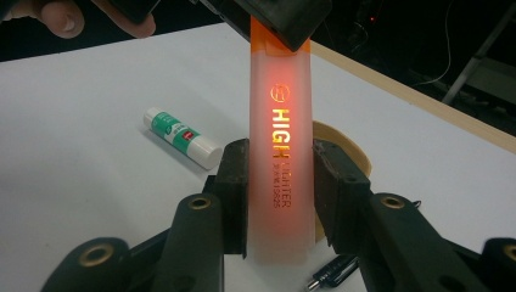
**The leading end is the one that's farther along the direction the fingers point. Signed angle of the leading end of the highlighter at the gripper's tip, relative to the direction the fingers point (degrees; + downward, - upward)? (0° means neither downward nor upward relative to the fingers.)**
-70

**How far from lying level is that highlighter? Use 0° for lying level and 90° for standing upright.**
44 deg

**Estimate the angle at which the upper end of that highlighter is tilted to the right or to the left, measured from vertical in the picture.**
0 deg

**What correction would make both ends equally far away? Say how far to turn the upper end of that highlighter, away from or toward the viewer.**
turn it 4 deg toward the viewer

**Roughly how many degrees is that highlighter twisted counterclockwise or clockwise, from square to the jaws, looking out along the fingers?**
0 deg

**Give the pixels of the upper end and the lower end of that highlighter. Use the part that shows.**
(x=282, y=17) and (x=281, y=264)

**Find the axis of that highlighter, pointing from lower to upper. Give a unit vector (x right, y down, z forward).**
(0.00, -1.00, 0.04)

